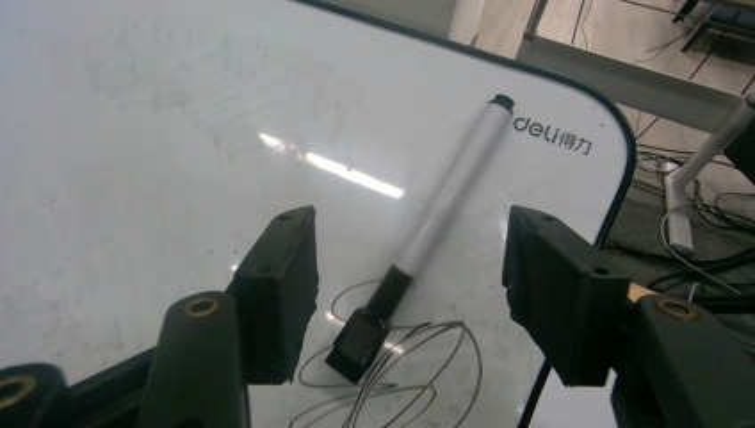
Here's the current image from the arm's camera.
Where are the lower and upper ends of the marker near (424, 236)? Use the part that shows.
(341, 374) and (507, 97)

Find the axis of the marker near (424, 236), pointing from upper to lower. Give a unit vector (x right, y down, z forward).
[-0.52, 0.85, -0.06]

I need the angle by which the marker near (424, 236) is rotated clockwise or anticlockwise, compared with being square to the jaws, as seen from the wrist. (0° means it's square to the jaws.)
33° clockwise.

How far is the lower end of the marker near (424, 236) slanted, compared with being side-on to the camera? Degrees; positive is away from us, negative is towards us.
-5

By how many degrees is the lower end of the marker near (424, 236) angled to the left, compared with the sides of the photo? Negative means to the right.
31

